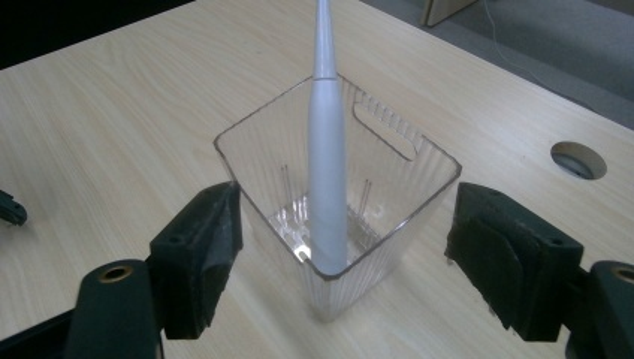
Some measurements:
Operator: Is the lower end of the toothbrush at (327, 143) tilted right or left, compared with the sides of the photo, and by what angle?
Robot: 1 degree right
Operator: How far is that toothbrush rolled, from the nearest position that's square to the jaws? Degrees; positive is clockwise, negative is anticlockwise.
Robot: -2
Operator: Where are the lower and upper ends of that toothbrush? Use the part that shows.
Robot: (329, 274) and (324, 0)
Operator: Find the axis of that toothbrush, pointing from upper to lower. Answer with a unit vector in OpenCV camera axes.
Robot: (0.02, 1.00, 0.07)
